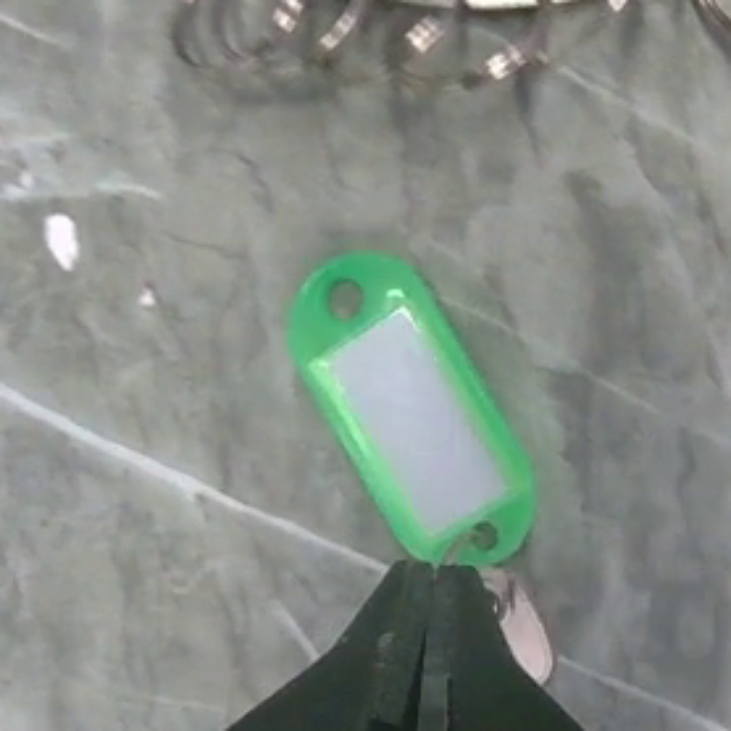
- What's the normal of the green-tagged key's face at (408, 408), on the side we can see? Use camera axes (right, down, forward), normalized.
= [-0.22, 0.05, -0.97]
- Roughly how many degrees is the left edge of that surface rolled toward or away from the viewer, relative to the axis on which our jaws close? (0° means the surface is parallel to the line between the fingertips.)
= 7° away from the viewer
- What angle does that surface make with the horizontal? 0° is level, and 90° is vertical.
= 3°
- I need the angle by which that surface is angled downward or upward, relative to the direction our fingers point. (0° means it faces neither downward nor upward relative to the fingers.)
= 43° upward
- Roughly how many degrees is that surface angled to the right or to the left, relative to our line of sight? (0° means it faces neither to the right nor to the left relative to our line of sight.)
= 11° to the left
